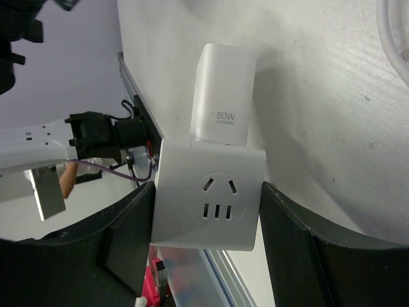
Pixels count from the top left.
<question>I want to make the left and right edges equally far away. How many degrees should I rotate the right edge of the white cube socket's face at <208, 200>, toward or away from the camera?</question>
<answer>Turn it toward the camera by 6°.</answer>
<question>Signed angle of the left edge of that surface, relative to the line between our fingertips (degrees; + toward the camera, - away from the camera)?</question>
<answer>6</answer>
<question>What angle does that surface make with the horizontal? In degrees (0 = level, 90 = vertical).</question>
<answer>72°.</answer>
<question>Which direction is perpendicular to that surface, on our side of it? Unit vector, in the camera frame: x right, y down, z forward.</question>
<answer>[0.08, 0.03, -1.00]</answer>
